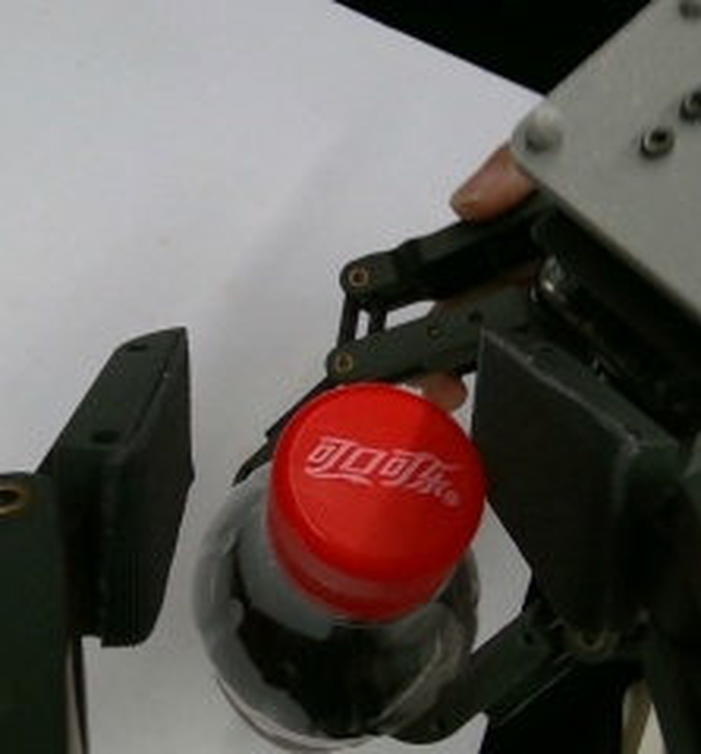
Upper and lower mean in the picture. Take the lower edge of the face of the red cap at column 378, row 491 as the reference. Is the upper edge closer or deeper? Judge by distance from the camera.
Deeper
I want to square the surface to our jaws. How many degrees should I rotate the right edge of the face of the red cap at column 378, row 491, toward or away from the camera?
Turn it 7° toward the camera
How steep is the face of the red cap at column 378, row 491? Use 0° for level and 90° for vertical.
9°
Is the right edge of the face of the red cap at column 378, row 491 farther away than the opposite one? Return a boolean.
True
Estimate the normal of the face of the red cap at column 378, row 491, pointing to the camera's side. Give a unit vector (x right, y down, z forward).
[0.19, -0.57, -0.80]
